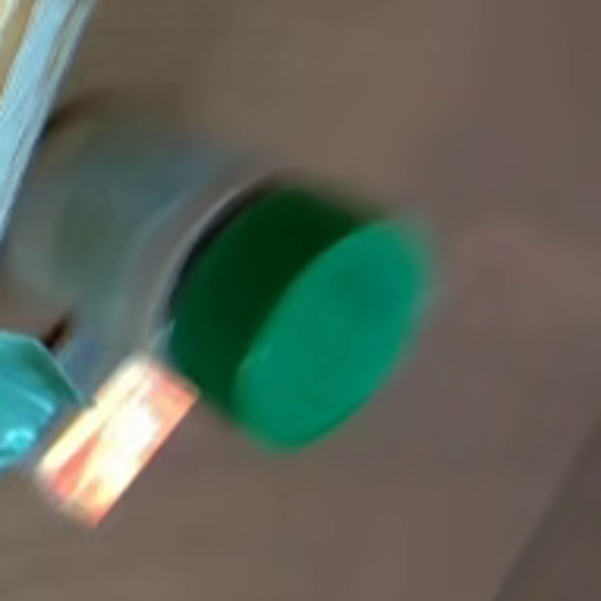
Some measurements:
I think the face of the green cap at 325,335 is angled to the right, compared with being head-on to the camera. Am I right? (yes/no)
yes
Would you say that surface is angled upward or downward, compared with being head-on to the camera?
down
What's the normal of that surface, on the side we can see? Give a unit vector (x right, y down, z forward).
x=0.78, y=0.45, z=-0.43
